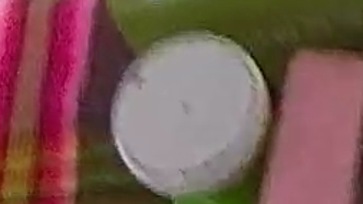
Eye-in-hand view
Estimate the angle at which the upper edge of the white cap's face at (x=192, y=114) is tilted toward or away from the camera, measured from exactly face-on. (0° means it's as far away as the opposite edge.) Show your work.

Normal (right, down, forward): x=-0.39, y=-0.50, z=-0.78
Result: away from the camera by 32 degrees

